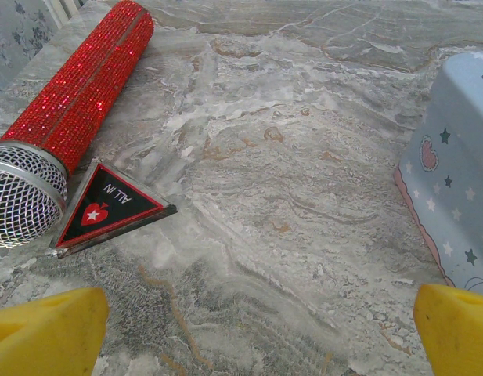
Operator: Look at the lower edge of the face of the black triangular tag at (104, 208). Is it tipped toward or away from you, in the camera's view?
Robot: Toward me
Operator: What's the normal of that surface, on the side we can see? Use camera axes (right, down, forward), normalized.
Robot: (-0.05, -0.58, -0.81)
